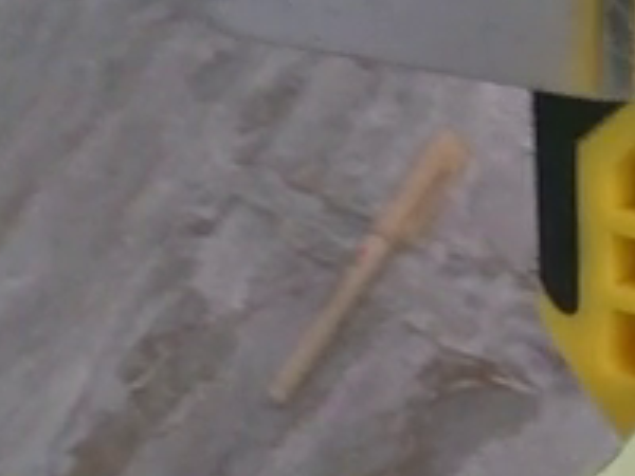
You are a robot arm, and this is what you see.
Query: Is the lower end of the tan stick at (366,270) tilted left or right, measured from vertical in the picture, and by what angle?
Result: left by 36°
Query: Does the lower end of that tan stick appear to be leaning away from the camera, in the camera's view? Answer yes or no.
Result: no
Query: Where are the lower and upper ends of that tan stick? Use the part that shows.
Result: (273,400) and (460,138)
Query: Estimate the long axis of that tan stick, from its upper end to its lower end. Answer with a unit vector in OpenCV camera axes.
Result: x=-0.55, y=0.74, z=-0.38
